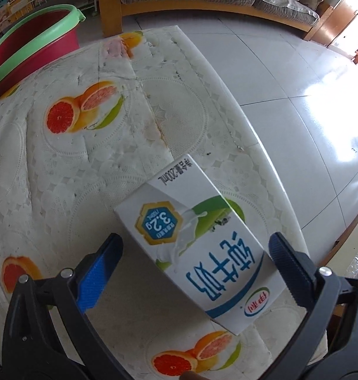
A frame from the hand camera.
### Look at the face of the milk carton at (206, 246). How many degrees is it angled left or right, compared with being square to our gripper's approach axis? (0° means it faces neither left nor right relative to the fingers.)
Right by 13 degrees

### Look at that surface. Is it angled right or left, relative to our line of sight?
Right

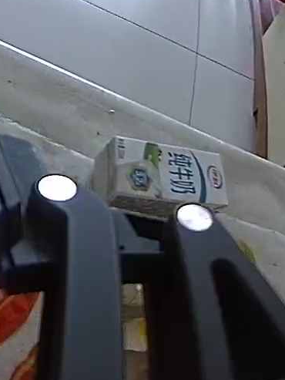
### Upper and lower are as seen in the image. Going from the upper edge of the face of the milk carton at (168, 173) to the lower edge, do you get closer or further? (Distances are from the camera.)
Closer

